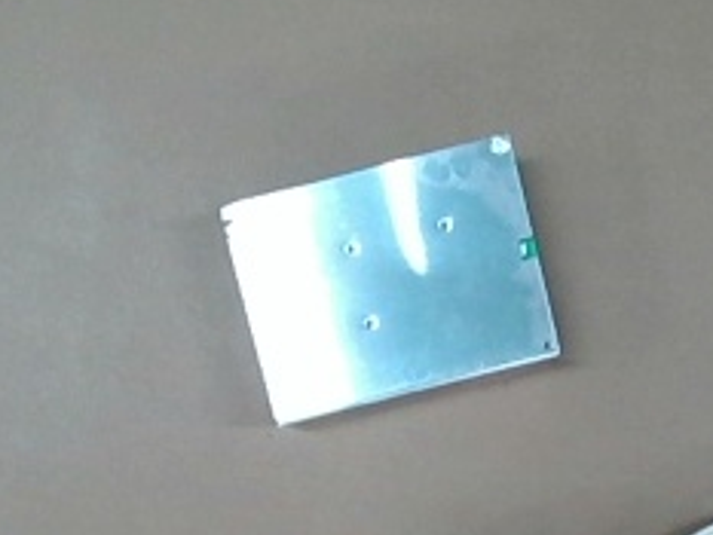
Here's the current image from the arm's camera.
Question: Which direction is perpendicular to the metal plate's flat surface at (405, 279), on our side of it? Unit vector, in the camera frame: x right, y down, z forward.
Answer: x=-0.02, y=-0.07, z=-1.00

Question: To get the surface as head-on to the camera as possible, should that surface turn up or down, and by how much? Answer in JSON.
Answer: {"turn": "down", "degrees": 3}

